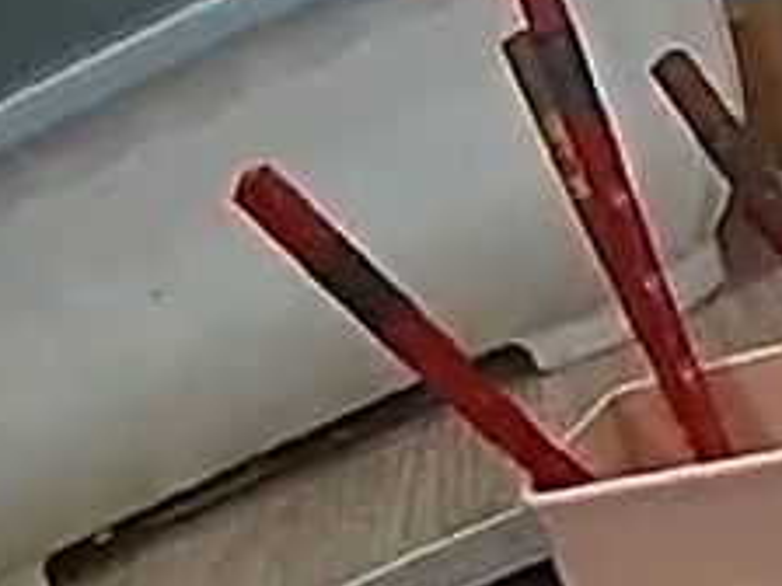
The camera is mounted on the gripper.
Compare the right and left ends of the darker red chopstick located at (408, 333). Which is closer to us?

left

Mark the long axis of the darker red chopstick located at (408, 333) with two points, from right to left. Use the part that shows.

(576, 495) and (242, 172)

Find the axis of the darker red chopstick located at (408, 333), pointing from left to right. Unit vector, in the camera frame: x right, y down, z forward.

x=0.71, y=0.68, z=0.20

